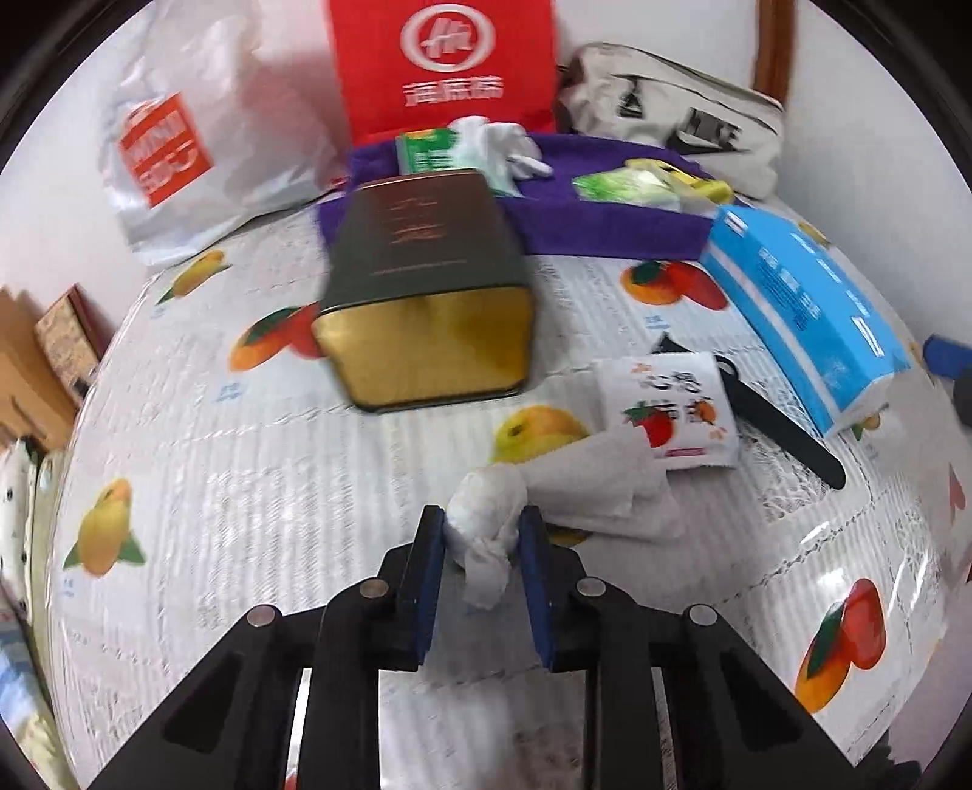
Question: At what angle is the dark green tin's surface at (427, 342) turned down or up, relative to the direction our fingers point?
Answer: 43 degrees down.

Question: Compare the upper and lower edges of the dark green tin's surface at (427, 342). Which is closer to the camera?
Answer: The upper edge.

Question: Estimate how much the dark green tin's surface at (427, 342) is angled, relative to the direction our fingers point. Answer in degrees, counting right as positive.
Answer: 10

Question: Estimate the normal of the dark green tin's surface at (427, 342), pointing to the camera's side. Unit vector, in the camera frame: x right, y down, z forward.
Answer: x=0.14, y=0.80, z=-0.58

